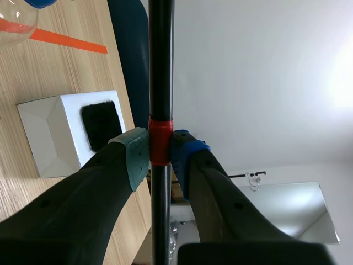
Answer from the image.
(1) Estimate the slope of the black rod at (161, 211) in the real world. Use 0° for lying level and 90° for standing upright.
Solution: 13 degrees
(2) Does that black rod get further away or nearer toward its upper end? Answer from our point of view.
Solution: nearer
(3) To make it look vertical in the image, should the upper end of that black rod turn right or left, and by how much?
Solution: turn it 2 degrees left
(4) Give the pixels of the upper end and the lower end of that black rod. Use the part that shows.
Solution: (162, 164) and (160, 264)
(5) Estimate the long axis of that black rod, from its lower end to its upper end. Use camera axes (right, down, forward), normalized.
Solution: (0.05, -0.95, -0.31)
